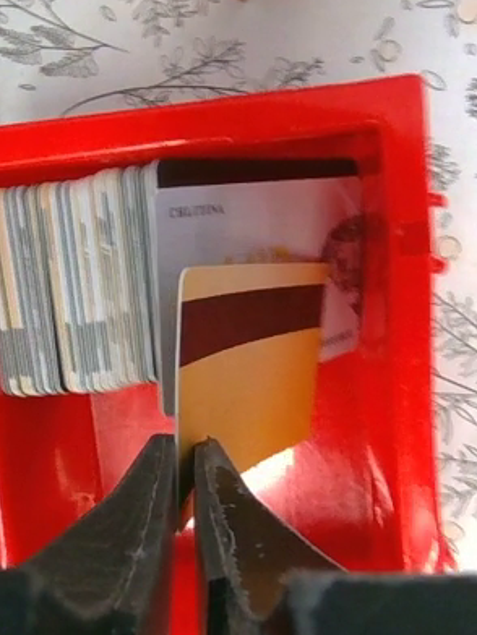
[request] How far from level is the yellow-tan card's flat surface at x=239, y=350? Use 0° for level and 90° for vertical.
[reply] 64 degrees
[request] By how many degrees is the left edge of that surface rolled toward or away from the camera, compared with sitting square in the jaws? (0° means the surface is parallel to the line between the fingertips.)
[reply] toward the camera by 55 degrees
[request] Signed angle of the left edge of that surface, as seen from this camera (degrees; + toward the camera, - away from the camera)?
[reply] 59
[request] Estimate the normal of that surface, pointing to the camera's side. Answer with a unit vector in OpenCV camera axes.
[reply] x=0.86, y=0.03, z=-0.52
